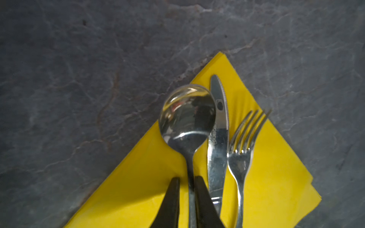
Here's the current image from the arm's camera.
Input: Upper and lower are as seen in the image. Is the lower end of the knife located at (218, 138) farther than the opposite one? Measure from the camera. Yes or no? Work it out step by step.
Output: Ends: lower (214, 214); upper (221, 74)
Axis, upper to lower (right, down, forward): (0.02, 0.97, 0.26)
Result: Yes
